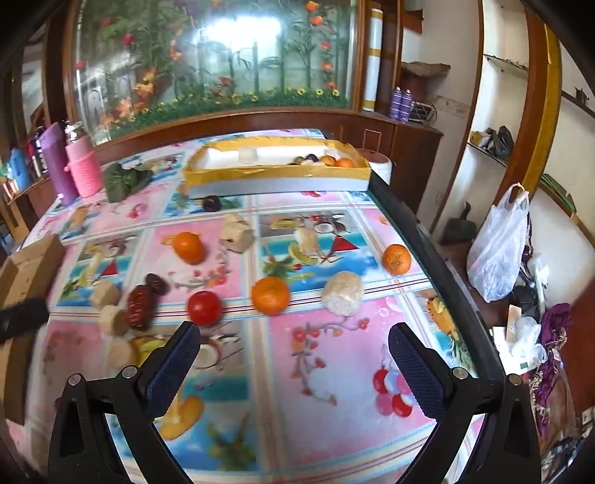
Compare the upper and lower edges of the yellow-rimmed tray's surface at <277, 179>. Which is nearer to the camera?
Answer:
Upper.
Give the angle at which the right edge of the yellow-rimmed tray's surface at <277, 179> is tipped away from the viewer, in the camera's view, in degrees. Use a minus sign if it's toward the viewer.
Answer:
6
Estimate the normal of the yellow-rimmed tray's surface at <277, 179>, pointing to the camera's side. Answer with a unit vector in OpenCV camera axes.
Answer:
x=0.15, y=0.73, z=-0.67
